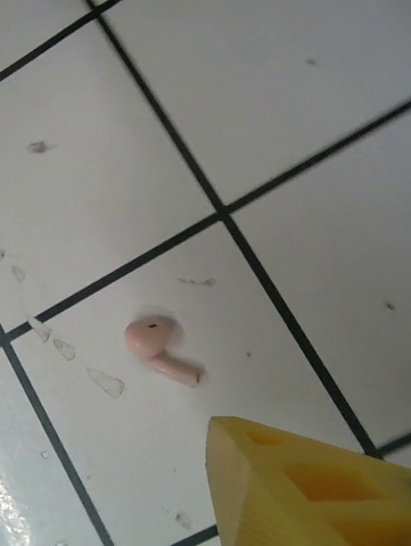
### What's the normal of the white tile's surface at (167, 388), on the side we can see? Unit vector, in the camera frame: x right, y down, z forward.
x=0.06, y=-0.08, z=-1.00

